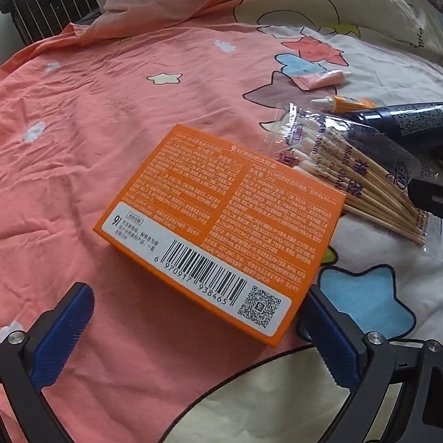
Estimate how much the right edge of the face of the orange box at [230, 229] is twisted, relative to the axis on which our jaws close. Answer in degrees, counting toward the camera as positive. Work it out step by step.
Normal (right, down, forward): x=-0.08, y=-0.40, z=-0.91
Line between the fingertips: x=0.99, y=0.00, z=0.12
Result: 11
